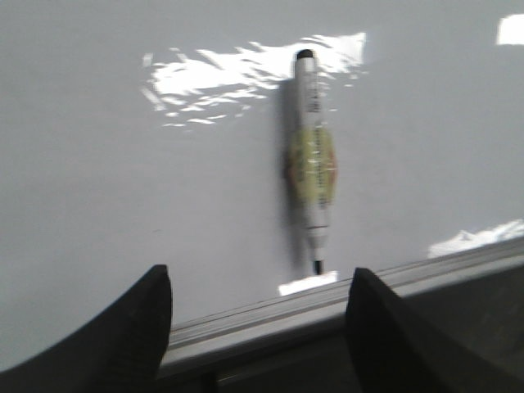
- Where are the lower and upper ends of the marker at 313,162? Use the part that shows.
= 322,273 and 303,49
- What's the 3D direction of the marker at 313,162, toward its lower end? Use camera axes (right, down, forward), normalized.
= [0.05, 0.98, -0.20]
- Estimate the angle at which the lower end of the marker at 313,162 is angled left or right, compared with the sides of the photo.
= Right by 5°.
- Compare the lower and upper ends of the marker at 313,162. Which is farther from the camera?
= The upper end.
